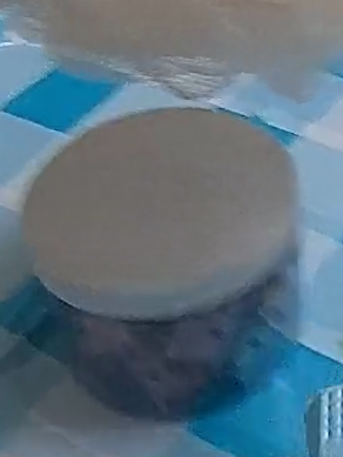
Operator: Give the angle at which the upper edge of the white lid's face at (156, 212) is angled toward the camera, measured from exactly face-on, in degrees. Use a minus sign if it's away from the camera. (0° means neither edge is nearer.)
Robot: -47
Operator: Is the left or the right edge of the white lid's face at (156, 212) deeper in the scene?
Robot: left
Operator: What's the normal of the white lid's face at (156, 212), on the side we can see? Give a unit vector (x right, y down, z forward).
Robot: [-0.13, -0.72, -0.69]
